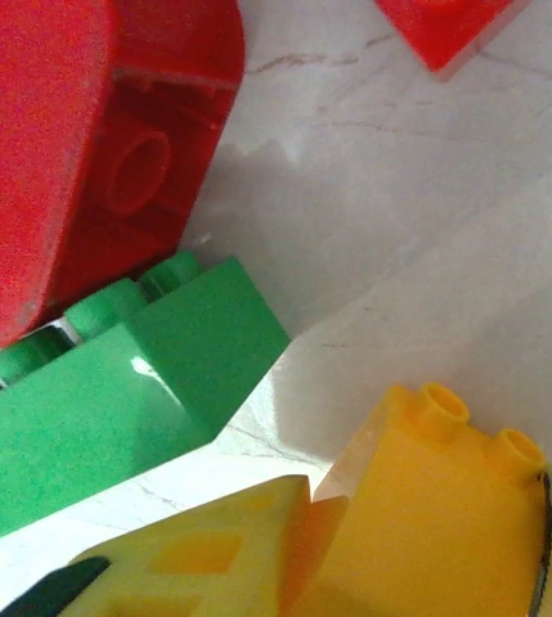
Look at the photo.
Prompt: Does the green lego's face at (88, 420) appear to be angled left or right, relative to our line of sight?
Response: left

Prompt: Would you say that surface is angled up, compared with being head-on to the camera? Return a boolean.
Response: false

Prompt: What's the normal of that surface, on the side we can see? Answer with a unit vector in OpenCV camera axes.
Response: (-0.33, 0.36, -0.87)

